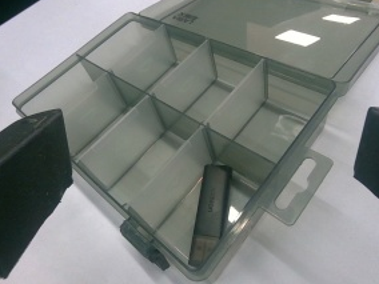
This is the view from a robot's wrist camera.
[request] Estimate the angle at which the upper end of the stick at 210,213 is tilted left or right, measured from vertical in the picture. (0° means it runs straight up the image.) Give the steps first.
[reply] Ends: upper 219,164; lower 200,267
Result: 10° right.
